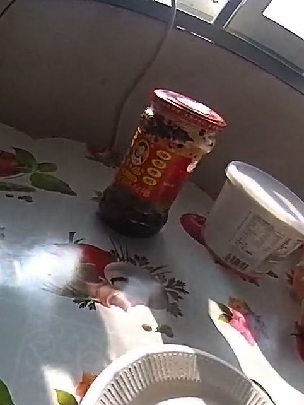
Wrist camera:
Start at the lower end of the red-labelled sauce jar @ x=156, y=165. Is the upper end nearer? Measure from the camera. Yes
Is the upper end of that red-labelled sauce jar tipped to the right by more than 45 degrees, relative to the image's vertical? No
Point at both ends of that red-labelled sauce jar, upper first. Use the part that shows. x=195, y=100 and x=120, y=232
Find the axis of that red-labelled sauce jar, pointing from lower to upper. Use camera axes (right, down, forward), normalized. x=0.43, y=-0.80, z=-0.42
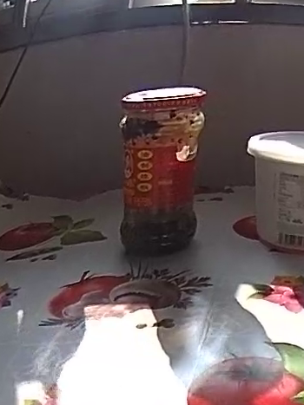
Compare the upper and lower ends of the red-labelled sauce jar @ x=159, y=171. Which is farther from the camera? Lower
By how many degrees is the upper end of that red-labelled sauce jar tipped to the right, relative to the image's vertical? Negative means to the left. 3
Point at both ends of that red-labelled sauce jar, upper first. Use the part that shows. x=167, y=87 and x=157, y=255
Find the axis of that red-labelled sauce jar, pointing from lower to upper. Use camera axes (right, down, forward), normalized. x=-0.03, y=-0.95, z=-0.30
